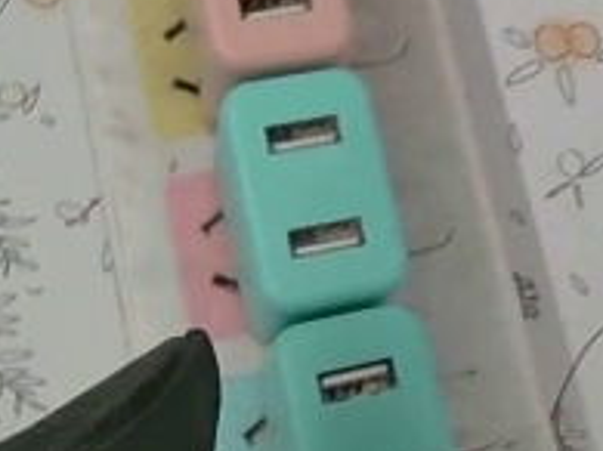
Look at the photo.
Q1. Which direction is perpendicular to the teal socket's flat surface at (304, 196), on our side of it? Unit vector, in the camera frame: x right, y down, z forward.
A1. (0.05, -0.20, -0.98)

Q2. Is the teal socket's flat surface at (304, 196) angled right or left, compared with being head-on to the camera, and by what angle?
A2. 3 degrees right

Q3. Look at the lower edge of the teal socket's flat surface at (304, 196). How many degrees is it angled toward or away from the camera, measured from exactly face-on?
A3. 13 degrees toward

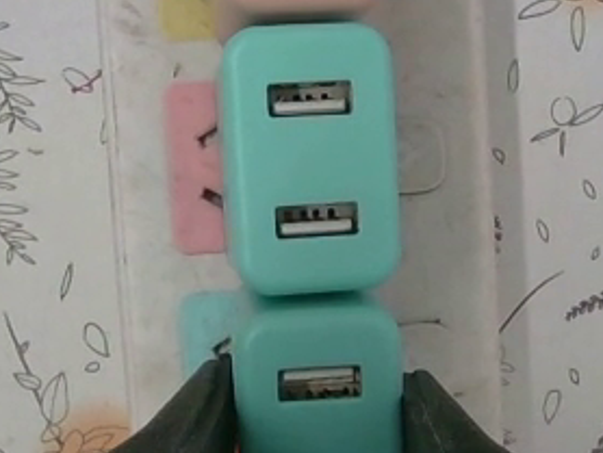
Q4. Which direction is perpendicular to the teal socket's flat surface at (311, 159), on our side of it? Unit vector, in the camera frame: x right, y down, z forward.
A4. (0.07, 0.05, -1.00)

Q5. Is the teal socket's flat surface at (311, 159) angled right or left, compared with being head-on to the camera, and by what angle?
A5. 5 degrees right

